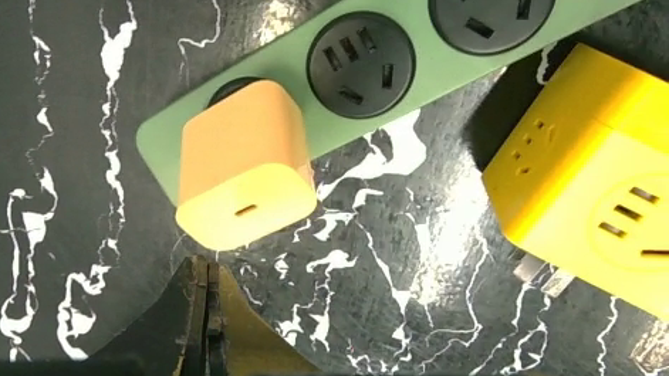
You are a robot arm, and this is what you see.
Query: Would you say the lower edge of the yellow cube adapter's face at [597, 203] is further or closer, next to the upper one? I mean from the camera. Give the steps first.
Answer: Normal (right, down, forward): (-0.09, 0.36, -0.93)
Result: further
